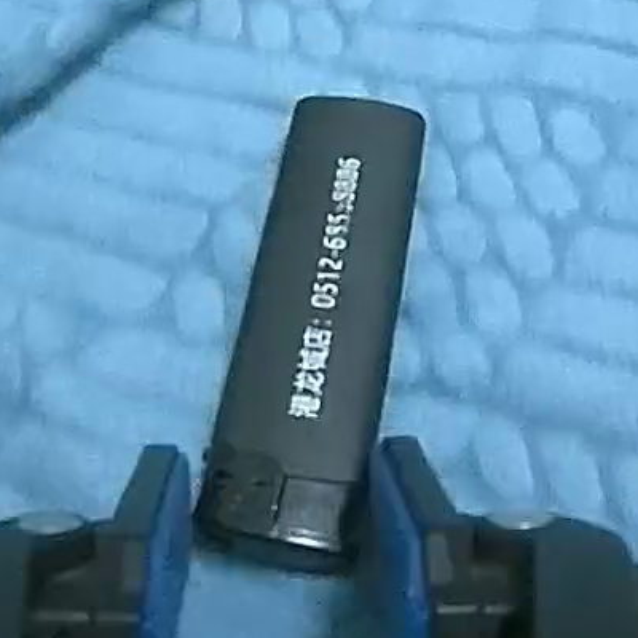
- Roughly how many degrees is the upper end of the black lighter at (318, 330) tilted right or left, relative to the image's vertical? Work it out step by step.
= Ends: upper (360, 96); lower (275, 563)
Result: Right by 10°
